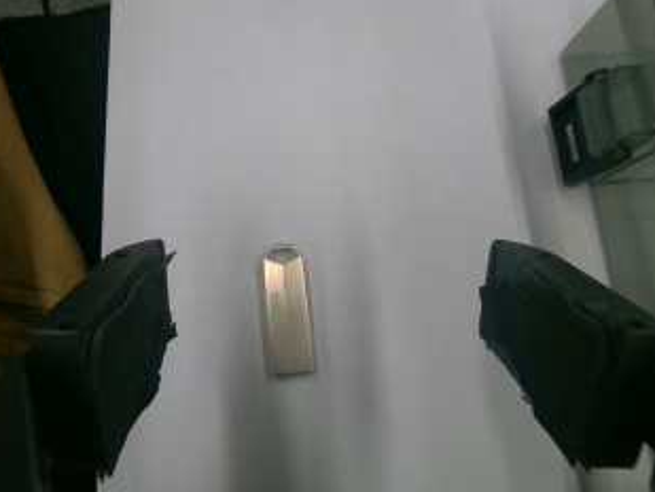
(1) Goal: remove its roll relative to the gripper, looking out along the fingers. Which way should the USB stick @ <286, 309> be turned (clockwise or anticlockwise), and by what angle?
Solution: turn it clockwise by 7 degrees
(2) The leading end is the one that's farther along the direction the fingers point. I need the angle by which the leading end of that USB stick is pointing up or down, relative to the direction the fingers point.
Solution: up by 58 degrees
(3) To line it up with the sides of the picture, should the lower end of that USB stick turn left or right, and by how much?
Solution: turn it left by 6 degrees
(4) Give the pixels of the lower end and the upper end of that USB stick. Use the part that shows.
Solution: <293, 375> and <279, 246>
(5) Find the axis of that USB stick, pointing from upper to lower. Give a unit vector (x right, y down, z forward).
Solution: x=0.13, y=0.97, z=-0.20
